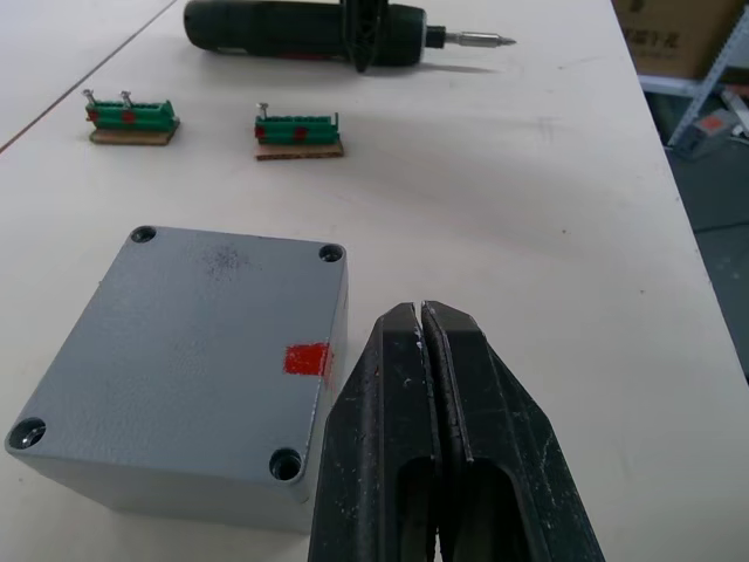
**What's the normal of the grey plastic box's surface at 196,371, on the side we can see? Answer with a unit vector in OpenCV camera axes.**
(0.04, -0.63, -0.77)

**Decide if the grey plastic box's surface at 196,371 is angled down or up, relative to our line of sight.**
up

